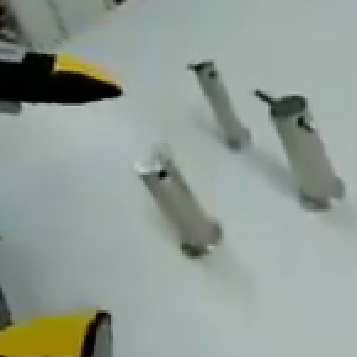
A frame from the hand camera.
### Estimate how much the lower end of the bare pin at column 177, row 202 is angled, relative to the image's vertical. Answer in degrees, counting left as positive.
-33

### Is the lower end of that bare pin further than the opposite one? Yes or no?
Yes

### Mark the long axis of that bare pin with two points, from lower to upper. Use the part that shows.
column 210, row 250 and column 146, row 153

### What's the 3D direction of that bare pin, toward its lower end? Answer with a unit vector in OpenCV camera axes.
x=0.43, y=0.70, z=0.57

